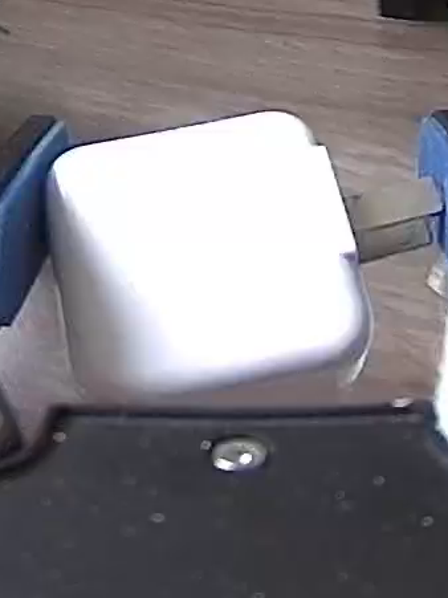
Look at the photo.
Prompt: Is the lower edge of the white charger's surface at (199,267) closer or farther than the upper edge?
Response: Closer.

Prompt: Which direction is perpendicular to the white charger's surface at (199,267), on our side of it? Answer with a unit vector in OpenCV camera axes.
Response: [0.01, -0.30, -0.95]

